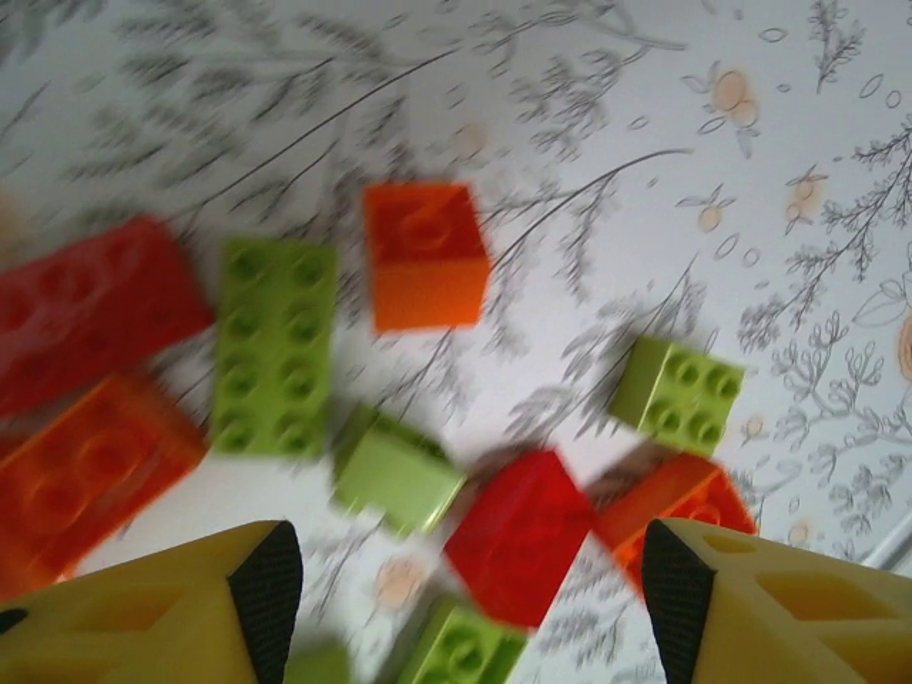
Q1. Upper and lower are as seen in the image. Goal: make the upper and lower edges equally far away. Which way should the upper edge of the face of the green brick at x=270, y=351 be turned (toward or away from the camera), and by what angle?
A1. Turn it 10° away from the camera.

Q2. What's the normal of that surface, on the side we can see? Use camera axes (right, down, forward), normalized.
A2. (0.24, 0.16, -0.96)

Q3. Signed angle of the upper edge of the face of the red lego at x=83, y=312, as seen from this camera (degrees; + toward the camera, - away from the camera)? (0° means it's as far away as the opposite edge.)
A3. 8

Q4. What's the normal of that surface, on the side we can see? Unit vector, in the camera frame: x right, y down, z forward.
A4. (0.25, 0.17, -0.95)

